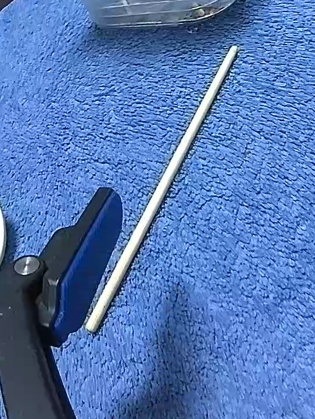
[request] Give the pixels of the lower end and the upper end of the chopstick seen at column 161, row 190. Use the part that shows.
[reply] column 90, row 333 and column 236, row 45
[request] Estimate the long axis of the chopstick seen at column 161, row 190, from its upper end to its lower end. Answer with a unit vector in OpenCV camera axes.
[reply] (-0.44, 0.87, -0.24)
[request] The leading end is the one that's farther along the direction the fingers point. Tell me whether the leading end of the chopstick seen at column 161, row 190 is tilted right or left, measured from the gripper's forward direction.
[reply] Right.
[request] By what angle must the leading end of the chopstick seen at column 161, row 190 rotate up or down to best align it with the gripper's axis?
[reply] Turn it down by 39 deg.
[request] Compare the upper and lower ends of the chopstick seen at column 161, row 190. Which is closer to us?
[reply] Lower.
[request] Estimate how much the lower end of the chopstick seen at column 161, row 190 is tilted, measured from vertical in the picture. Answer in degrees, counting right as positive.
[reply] -27
